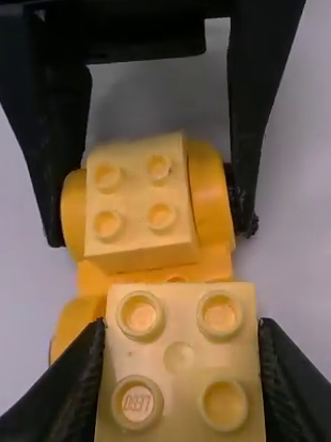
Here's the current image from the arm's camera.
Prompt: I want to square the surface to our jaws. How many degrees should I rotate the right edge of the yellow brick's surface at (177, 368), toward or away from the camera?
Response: Turn it 6 deg away from the camera

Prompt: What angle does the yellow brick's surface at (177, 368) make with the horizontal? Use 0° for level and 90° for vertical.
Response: 1 deg

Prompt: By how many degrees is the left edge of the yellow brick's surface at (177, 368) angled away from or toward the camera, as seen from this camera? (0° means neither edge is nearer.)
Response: 7 deg away

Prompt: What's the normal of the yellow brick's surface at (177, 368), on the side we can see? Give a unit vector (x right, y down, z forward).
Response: (-0.15, -0.38, -0.91)

